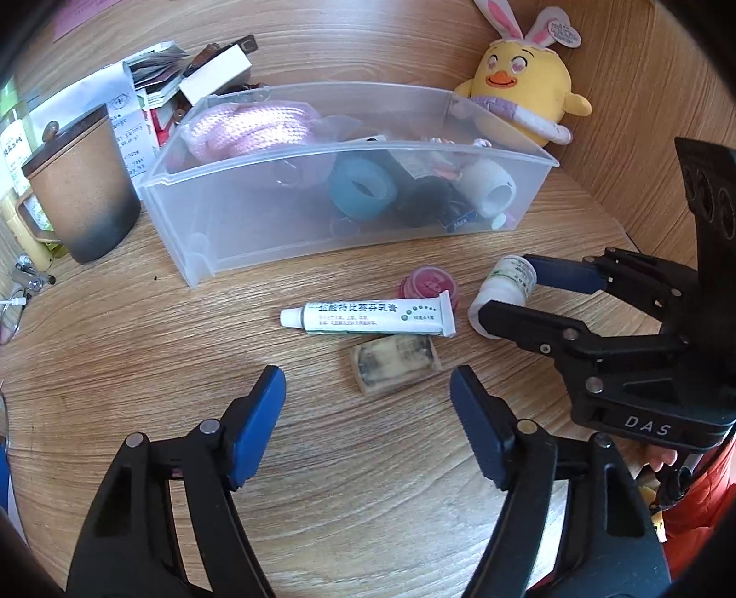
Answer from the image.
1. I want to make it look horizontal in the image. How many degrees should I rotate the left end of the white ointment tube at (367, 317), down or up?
0 degrees
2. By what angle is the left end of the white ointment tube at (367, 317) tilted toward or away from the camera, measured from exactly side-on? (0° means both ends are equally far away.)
3 degrees away
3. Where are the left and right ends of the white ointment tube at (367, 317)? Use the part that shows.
(280, 317) and (455, 316)
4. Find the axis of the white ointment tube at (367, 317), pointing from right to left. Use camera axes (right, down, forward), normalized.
[-1.00, 0.01, 0.04]
